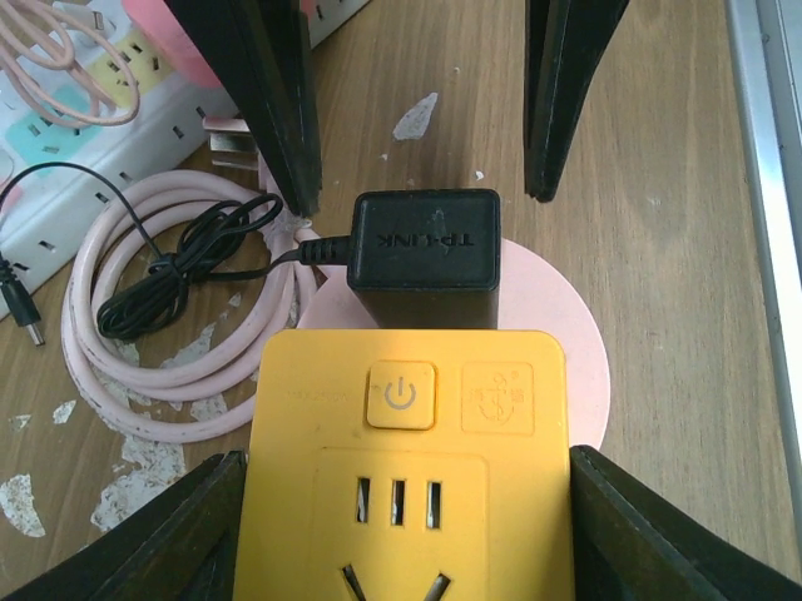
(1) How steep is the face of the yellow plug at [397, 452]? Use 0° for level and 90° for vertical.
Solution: 2°
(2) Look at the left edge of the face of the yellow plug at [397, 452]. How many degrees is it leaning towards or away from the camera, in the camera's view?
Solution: Away from the camera by 8°
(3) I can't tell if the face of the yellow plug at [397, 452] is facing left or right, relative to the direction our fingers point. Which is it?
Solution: Left
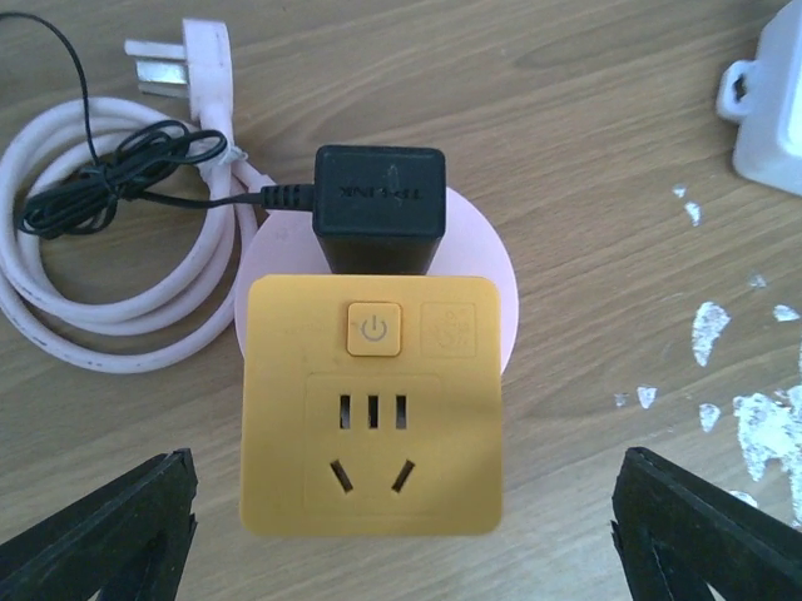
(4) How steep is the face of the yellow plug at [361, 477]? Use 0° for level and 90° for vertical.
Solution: 1°
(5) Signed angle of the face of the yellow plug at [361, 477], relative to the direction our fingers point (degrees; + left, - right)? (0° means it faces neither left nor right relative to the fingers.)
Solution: -4
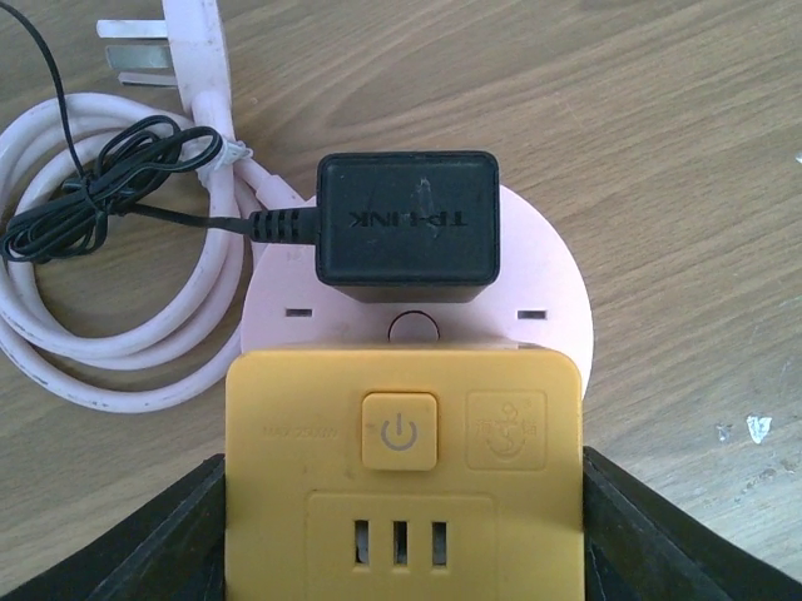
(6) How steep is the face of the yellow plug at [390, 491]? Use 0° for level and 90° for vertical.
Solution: 1°
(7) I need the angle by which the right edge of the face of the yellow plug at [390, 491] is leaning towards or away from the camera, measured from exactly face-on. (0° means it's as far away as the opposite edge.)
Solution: Towards the camera by 4°
